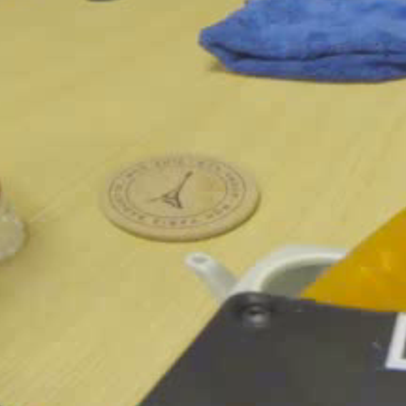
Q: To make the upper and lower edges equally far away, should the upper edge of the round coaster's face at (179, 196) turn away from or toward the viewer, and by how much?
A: turn it 56° toward the viewer
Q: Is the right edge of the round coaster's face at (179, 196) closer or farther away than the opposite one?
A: closer
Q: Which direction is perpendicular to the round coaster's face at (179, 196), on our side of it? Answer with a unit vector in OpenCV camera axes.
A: x=-0.15, y=-0.81, z=-0.56
